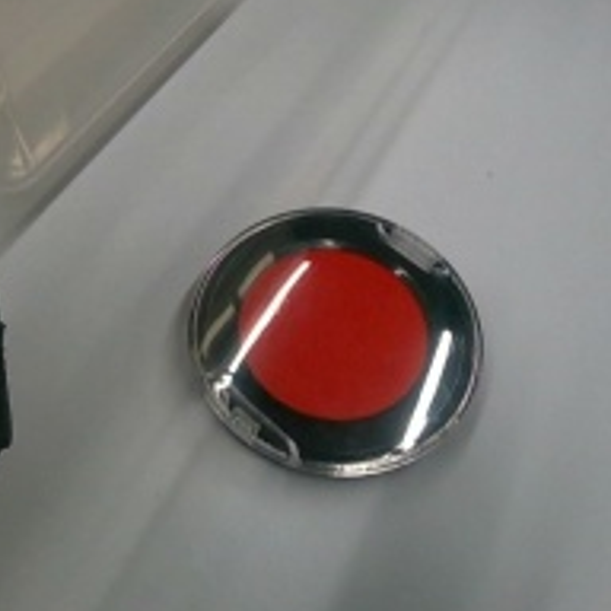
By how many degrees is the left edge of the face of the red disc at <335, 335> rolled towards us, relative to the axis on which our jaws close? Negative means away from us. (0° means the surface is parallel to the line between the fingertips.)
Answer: 4
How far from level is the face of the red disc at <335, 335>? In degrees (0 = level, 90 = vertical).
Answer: 2 degrees.
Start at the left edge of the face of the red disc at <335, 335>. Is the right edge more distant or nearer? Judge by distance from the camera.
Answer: More distant.
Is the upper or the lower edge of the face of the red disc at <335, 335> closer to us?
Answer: Lower.
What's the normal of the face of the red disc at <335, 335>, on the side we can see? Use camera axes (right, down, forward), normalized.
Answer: (0.10, -0.48, -0.87)
